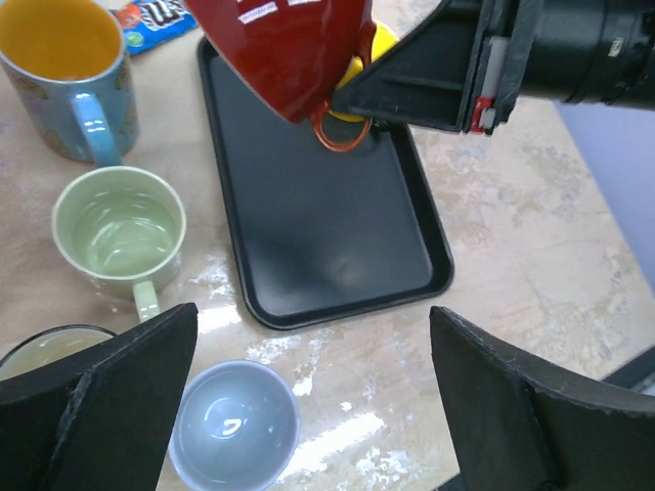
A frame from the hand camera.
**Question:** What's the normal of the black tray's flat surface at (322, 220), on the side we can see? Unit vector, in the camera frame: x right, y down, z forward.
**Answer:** (0.33, -0.32, -0.89)

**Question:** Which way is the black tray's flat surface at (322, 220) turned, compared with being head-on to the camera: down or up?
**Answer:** up

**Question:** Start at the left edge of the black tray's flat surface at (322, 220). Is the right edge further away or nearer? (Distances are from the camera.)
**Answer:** further away

